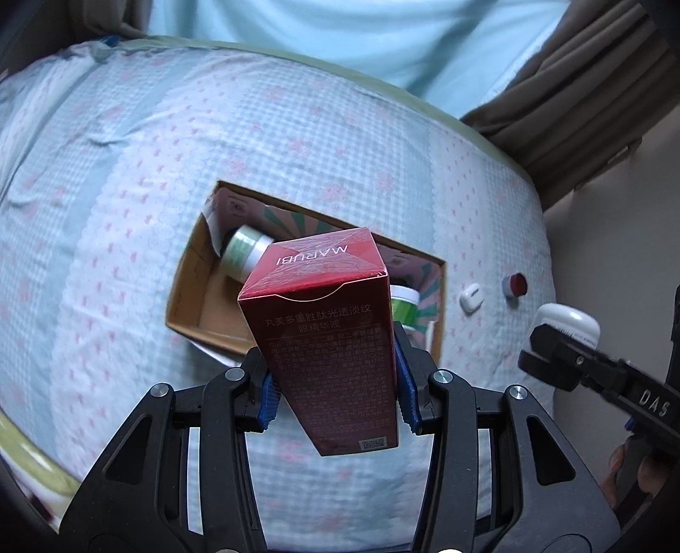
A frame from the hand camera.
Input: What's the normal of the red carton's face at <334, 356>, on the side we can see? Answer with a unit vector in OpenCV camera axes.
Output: x=0.06, y=0.42, z=-0.90
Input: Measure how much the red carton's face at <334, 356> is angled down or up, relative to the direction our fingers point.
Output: down by 6°
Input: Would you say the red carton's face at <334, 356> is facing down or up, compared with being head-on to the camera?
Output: down
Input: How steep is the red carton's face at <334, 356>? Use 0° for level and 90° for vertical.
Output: 40°
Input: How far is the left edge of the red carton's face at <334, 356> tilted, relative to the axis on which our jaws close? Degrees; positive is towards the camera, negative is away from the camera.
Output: 3
